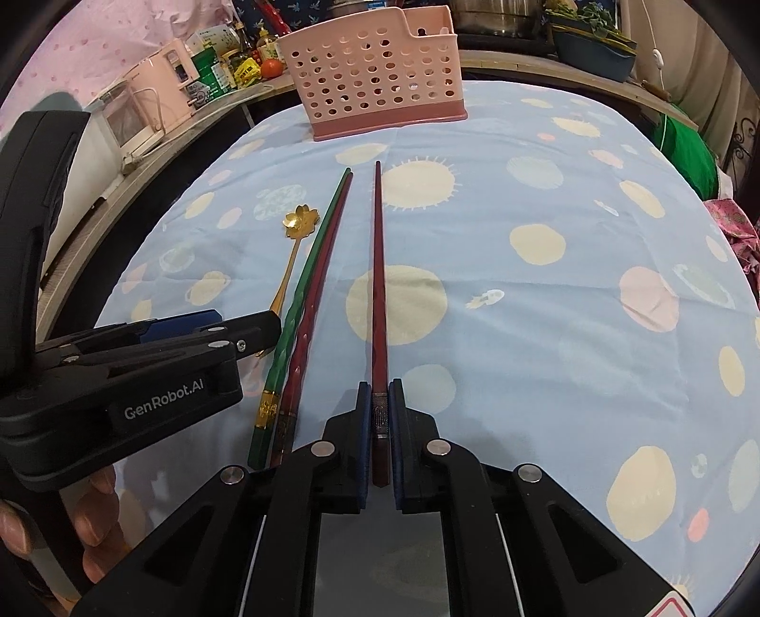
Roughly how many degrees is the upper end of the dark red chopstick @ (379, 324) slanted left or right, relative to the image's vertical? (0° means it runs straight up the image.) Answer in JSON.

{"direction": "left", "degrees": 1}

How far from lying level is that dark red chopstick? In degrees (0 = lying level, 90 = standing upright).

2°.

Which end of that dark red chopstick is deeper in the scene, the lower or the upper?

Upper.

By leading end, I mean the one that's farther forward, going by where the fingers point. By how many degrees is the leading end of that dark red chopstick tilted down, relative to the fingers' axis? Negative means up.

-41

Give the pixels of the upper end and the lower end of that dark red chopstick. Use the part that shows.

(377, 161) and (381, 487)

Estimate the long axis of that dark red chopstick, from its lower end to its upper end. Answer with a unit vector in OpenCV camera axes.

x=-0.01, y=-0.81, z=0.59

